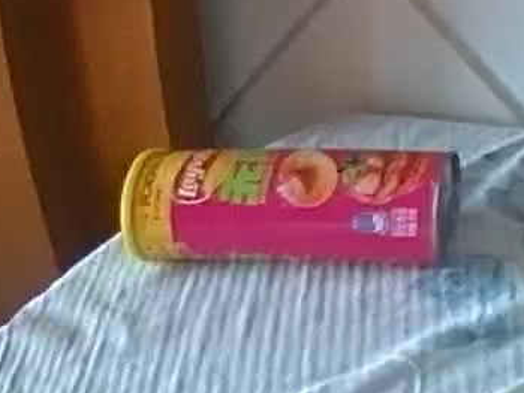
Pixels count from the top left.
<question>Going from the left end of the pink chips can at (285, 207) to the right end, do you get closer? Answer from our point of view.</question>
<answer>yes</answer>
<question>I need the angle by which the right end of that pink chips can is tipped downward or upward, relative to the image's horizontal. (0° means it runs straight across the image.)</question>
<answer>2° downward</answer>
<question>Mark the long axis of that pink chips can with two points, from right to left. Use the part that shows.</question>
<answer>(454, 215) and (118, 205)</answer>
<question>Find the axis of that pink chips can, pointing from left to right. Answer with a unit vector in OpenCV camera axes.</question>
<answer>x=0.92, y=0.06, z=-0.38</answer>
